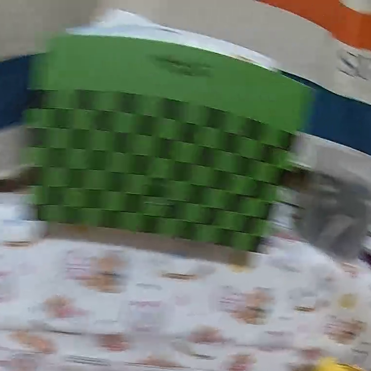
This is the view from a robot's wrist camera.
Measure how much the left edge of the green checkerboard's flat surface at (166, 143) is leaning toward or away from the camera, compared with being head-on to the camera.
Toward by 4 degrees.
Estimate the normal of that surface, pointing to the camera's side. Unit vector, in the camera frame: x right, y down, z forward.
[0.12, 0.20, -0.97]
